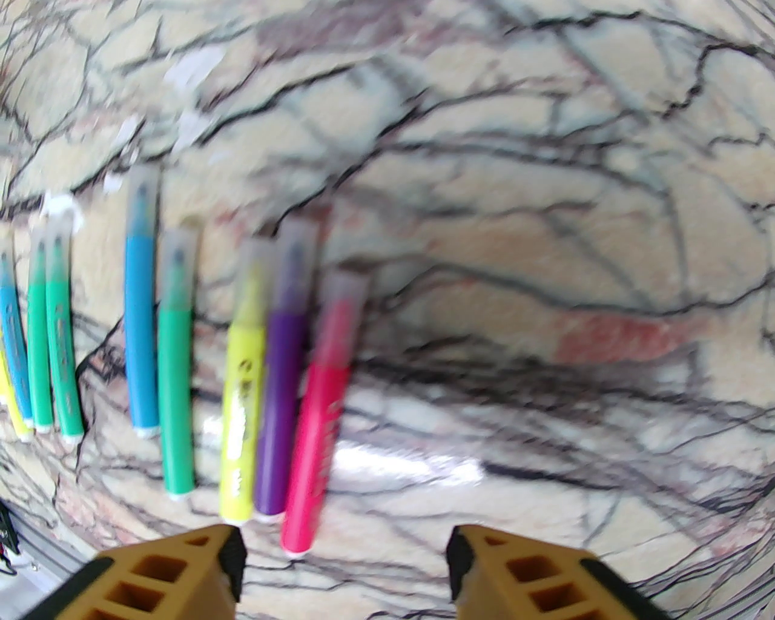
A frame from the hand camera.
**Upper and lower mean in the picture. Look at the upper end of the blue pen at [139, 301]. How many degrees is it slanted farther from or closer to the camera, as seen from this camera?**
0 deg

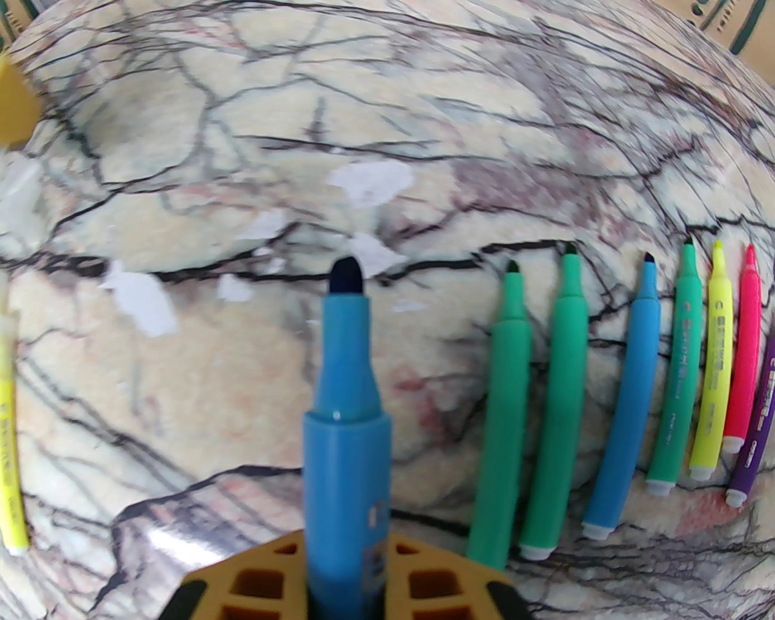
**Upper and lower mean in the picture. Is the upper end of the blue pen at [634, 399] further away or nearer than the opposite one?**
further away

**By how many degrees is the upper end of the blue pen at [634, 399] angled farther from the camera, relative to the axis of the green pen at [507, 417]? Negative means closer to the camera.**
6

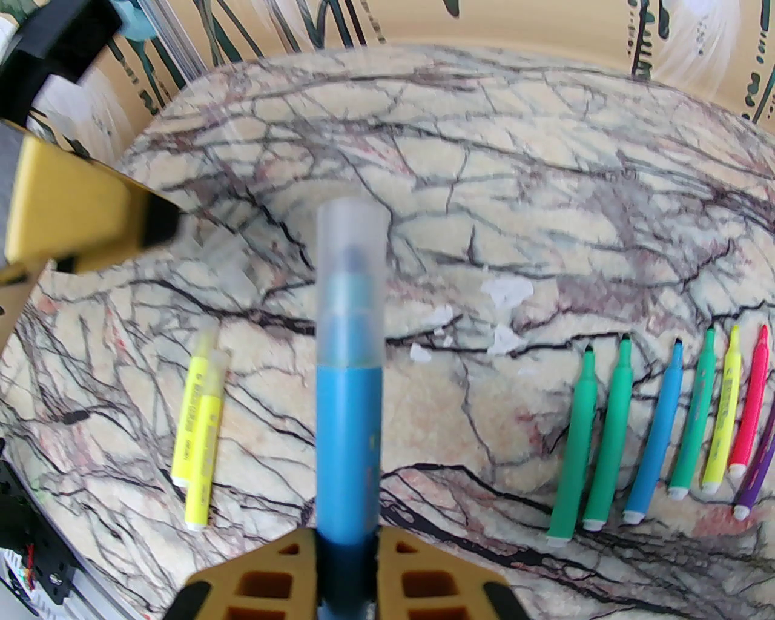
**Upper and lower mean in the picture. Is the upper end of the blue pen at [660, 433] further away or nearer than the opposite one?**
further away

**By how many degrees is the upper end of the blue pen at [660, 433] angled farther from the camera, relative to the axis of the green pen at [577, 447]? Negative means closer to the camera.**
5

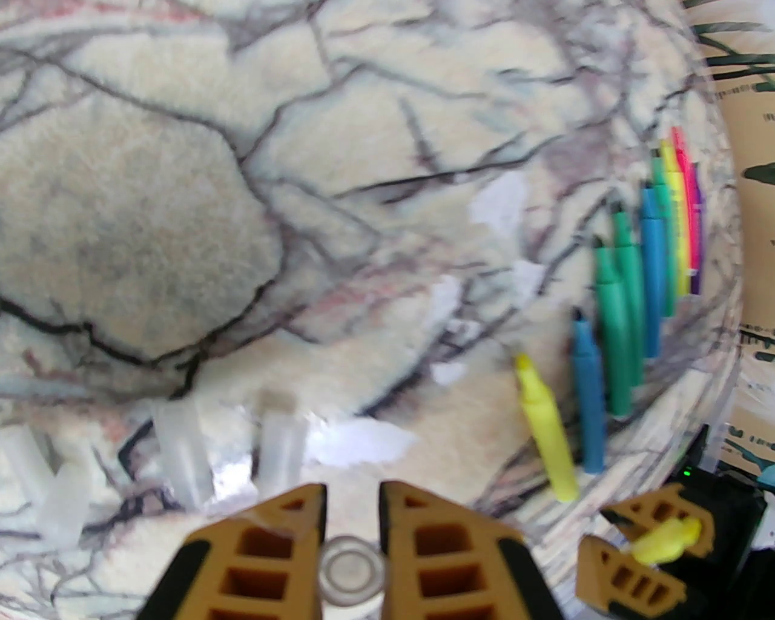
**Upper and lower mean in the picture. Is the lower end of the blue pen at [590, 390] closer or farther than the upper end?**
farther

